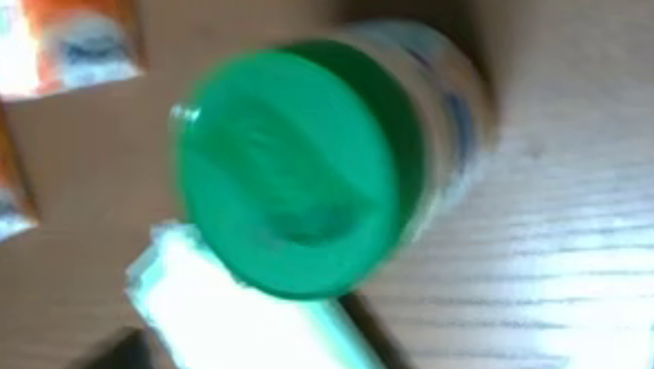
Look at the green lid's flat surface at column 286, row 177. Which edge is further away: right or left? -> left
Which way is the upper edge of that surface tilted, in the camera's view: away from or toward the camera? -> toward
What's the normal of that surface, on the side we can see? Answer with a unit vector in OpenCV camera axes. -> (-0.45, 0.28, -0.85)
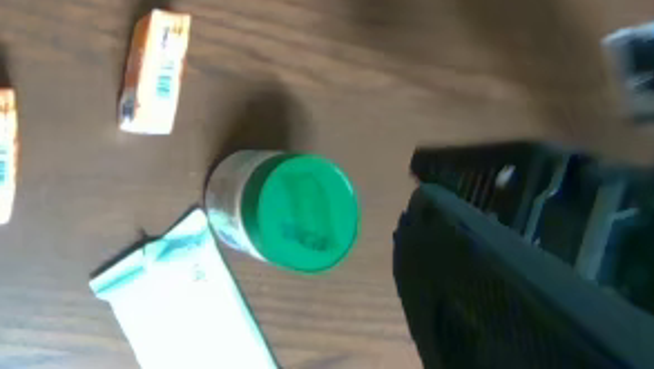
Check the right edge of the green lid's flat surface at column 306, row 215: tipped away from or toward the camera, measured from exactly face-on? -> away
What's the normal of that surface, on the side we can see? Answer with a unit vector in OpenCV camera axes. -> (0.43, -0.01, -0.90)
